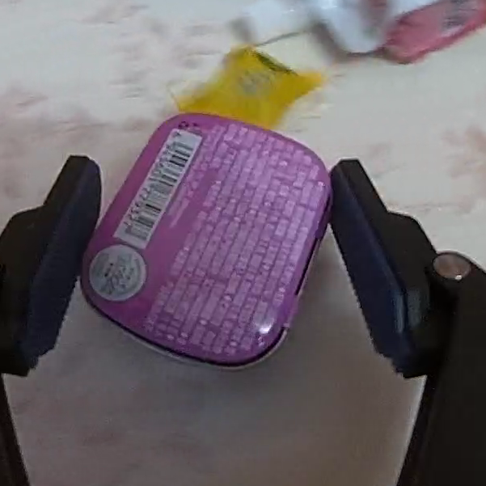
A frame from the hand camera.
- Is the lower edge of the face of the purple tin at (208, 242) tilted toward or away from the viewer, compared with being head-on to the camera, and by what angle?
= toward by 22 degrees
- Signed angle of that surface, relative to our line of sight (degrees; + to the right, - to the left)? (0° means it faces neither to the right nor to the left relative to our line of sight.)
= 2
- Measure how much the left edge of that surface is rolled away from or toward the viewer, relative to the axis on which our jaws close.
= toward by 1 degree
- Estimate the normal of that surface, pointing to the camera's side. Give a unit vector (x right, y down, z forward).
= [0.08, -0.37, -0.92]
